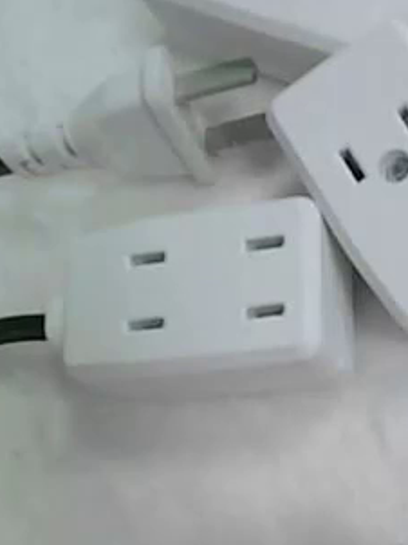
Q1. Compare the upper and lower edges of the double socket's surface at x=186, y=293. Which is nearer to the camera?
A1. the lower edge

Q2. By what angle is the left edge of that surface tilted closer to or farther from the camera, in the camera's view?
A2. 32° farther from the camera

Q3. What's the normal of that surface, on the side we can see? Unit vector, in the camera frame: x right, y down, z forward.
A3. (-0.48, -0.37, -0.80)

